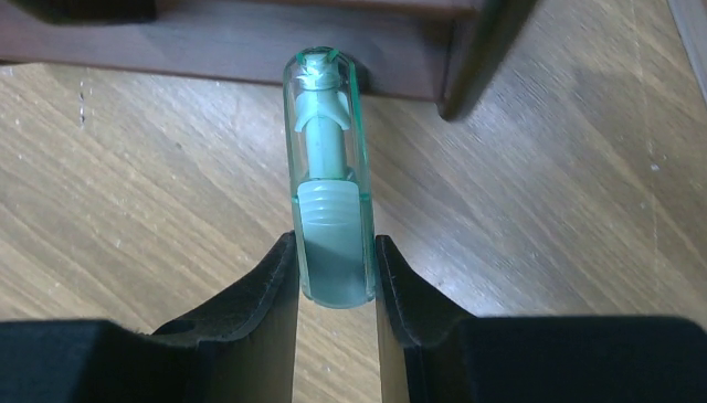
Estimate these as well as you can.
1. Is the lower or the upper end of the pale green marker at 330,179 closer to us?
the upper end
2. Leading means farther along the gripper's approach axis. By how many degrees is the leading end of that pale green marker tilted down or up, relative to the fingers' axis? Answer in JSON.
{"direction": "up", "degrees": 50}
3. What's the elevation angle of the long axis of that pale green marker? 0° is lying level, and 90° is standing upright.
8 deg
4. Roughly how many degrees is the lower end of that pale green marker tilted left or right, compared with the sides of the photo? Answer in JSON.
{"direction": "right", "degrees": 5}
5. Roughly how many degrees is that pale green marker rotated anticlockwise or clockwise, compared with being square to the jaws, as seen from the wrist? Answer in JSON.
{"direction": "anticlockwise", "degrees": 5}
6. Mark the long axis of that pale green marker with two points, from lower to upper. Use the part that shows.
341,308 and 318,47
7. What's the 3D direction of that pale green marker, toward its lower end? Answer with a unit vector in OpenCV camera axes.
(0.08, 0.98, 0.20)
